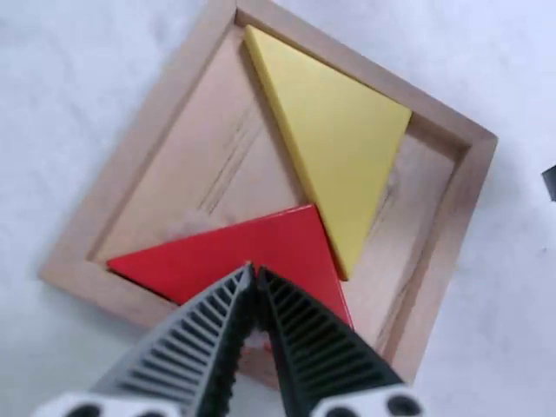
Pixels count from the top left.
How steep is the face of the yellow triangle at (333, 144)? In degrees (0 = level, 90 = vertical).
0 deg
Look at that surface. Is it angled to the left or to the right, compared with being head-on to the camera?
to the right
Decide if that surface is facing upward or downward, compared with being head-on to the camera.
upward
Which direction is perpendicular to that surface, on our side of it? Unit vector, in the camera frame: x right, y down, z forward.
x=0.19, y=-0.20, z=-0.96
